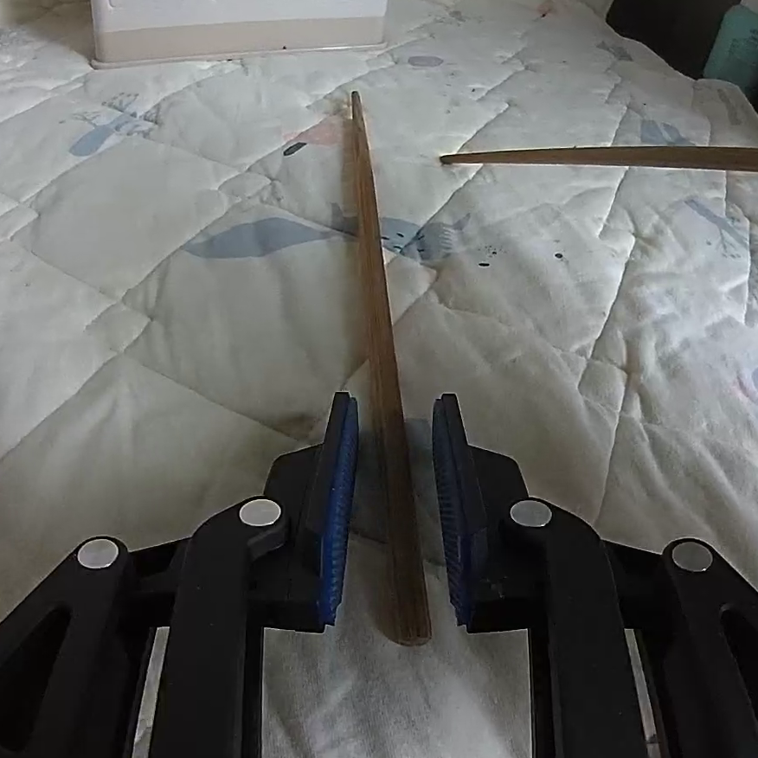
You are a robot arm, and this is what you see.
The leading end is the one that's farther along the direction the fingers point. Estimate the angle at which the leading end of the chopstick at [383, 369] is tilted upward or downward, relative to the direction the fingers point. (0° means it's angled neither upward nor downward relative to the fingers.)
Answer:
30 degrees upward.
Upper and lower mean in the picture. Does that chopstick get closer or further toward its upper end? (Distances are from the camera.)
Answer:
Further.
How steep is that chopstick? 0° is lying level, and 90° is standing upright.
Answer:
1 degree.
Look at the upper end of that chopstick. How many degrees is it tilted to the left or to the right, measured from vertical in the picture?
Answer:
6 degrees to the left.
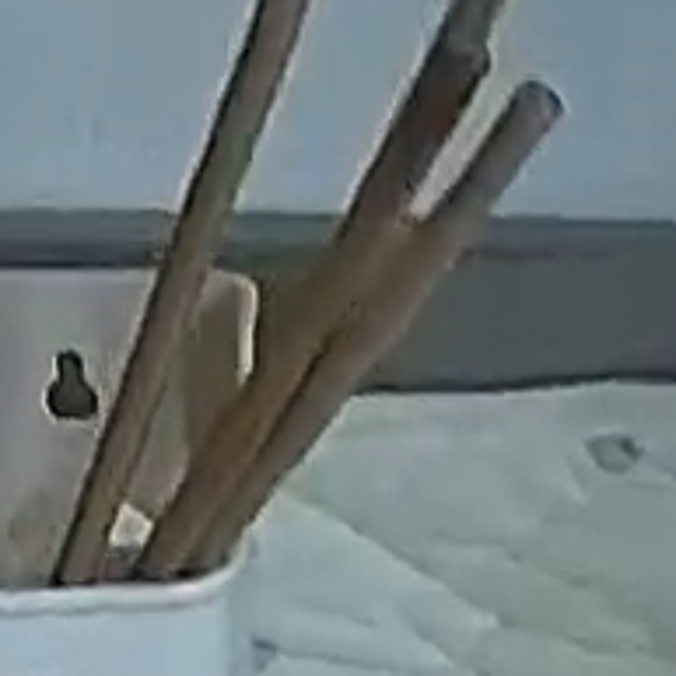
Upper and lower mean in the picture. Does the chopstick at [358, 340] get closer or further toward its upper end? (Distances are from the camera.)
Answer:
Closer.
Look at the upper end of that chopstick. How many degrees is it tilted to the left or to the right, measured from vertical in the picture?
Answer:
38 degrees to the right.
